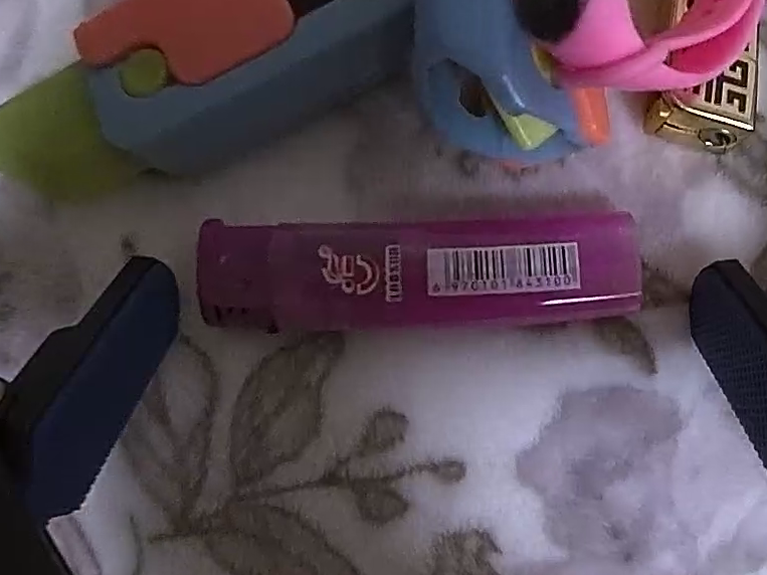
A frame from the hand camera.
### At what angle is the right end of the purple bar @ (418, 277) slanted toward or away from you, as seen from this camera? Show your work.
Ends: right (640, 259); left (196, 277)
Axis, left to right (right, down, forward): [1.00, -0.03, -0.07]
Result: 1 degree toward me

